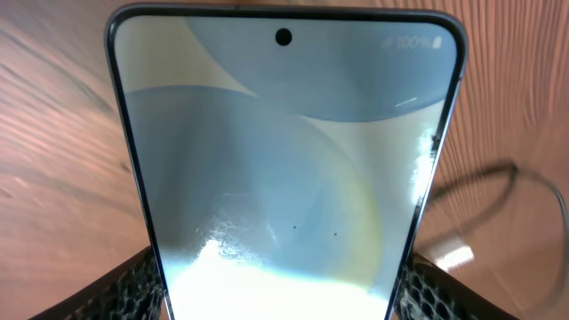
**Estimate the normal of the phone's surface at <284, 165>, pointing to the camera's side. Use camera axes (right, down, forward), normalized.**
(-0.04, 0.41, -0.91)

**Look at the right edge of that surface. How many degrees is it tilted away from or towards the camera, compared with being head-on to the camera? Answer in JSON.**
{"direction": "towards", "degrees": 2}

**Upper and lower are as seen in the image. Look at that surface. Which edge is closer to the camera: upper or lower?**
upper

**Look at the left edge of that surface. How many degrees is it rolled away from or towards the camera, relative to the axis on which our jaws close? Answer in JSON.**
{"direction": "away", "degrees": 2}

